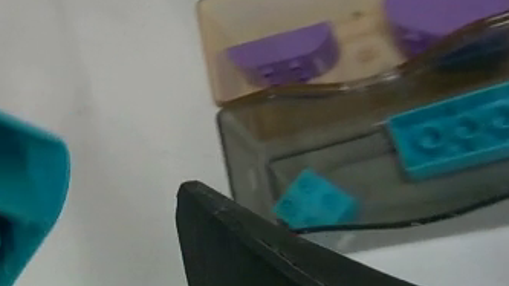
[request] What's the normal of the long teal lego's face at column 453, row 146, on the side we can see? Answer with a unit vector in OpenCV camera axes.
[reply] [-0.33, -0.19, -0.92]
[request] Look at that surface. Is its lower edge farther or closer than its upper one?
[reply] closer
